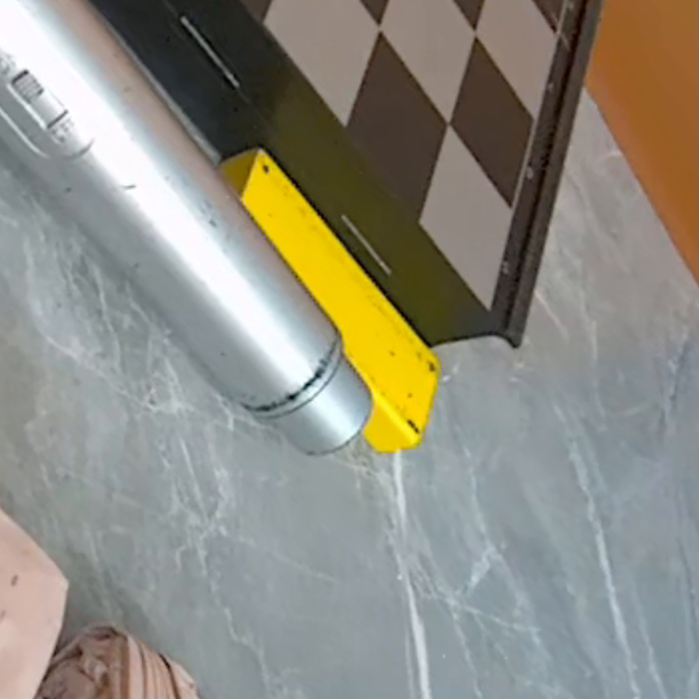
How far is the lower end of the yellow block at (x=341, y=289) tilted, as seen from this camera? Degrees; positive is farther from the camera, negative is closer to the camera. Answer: 29
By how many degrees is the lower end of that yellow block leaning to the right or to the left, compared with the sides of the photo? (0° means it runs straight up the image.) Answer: right by 36 deg
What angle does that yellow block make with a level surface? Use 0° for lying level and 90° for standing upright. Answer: 0 deg
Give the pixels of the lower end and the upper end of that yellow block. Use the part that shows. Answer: (x=441, y=427) and (x=243, y=154)
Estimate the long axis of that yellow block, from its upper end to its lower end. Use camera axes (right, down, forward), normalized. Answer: (0.52, 0.68, 0.51)
